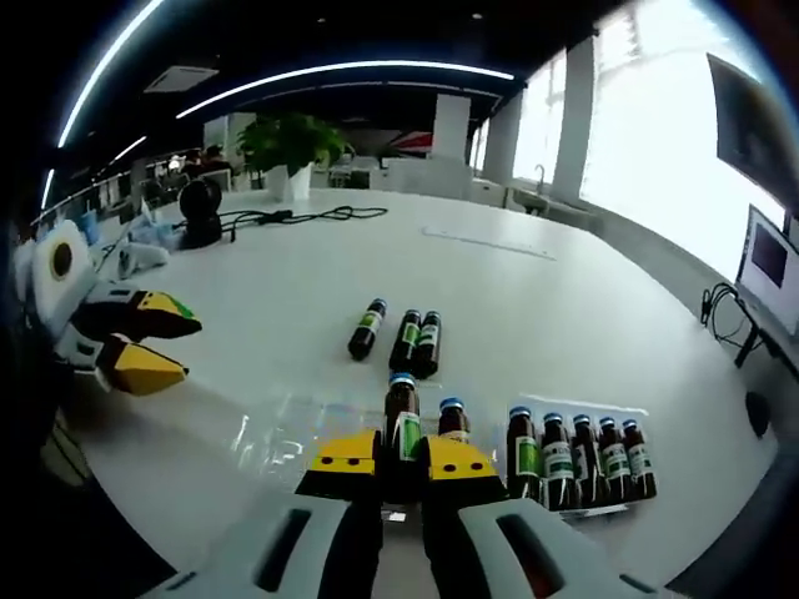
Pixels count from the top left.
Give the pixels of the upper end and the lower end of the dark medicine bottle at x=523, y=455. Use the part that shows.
x=519, y=406 and x=524, y=504

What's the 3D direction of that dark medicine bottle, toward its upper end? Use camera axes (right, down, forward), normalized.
x=0.25, y=-0.45, z=0.86

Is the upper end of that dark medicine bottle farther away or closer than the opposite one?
farther away

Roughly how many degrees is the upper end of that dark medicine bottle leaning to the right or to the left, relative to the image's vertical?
left by 3°

